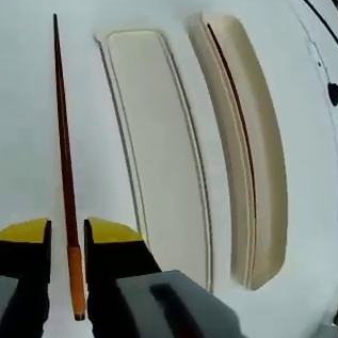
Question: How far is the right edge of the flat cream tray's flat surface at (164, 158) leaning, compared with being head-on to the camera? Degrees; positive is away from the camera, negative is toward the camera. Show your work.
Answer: Normal (right, down, forward): x=0.42, y=-0.03, z=-0.91
Result: 24

